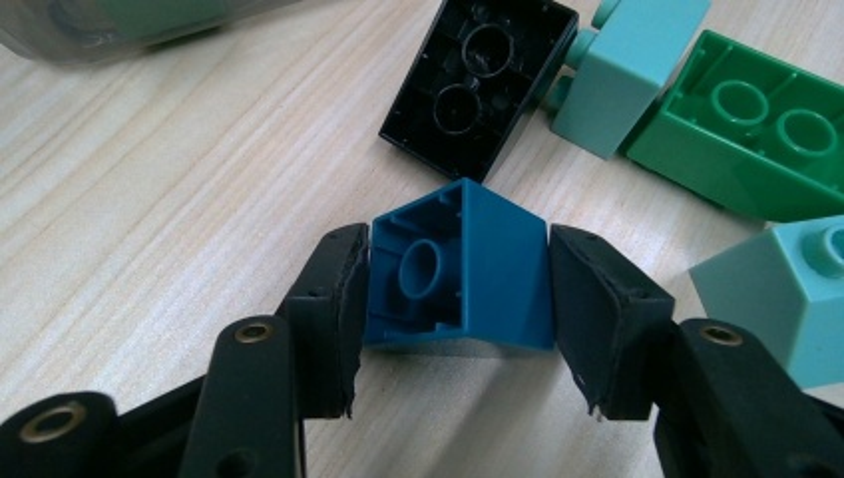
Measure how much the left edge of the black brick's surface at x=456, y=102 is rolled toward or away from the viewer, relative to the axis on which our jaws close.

15° away from the viewer

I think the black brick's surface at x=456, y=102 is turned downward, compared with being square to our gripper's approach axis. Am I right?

No

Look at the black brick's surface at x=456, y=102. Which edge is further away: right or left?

The left edge

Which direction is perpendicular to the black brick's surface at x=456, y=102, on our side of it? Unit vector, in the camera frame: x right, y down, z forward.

[-0.26, 0.13, -0.96]

